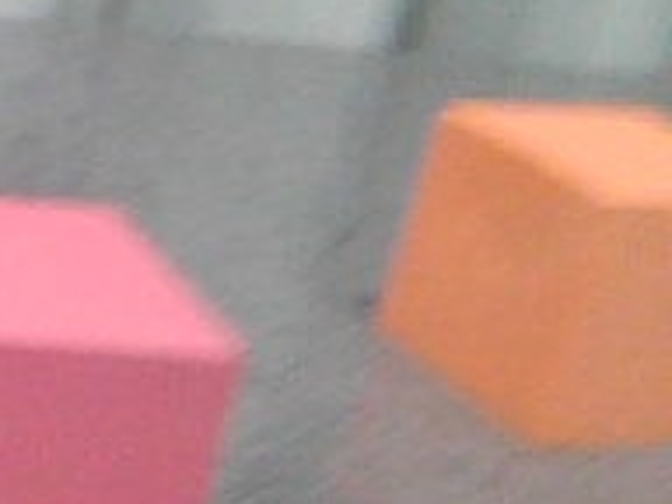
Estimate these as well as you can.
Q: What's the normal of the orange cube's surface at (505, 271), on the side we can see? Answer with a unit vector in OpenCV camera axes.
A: x=-0.81, y=0.03, z=-0.59
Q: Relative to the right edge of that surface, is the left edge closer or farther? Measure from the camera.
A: farther
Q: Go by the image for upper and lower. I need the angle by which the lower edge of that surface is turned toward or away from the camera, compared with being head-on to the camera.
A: away from the camera by 3 degrees
